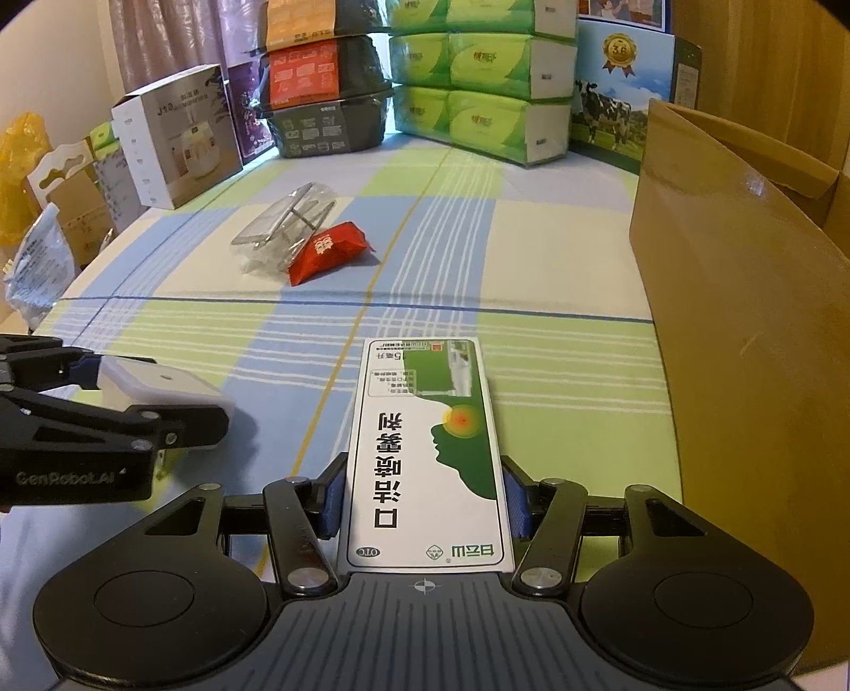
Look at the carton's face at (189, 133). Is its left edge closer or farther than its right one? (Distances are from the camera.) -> closer
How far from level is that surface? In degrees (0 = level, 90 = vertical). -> 89°
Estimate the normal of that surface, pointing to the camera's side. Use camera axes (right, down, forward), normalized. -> [0.86, 0.34, -0.39]
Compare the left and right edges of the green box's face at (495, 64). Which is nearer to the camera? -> the right edge
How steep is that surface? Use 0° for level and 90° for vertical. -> 88°
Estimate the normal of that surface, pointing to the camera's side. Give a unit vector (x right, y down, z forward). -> [-0.78, 0.45, -0.44]
